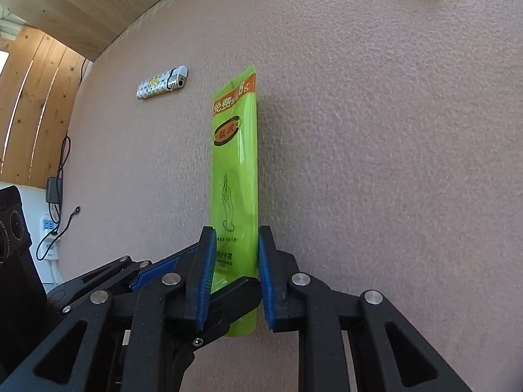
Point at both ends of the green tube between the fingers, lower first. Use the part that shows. (237, 292) and (232, 65)
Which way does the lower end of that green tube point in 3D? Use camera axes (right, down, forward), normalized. x=0.05, y=0.98, z=-0.18
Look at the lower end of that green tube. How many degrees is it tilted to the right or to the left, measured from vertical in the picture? 1 degree to the right
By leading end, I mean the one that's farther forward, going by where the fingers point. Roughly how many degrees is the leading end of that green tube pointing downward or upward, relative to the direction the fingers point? 59 degrees upward
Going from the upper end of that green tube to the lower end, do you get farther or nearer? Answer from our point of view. Nearer
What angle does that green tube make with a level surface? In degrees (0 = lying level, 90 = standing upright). 3 degrees
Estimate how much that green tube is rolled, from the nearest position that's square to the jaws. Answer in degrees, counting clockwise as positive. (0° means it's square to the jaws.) -2
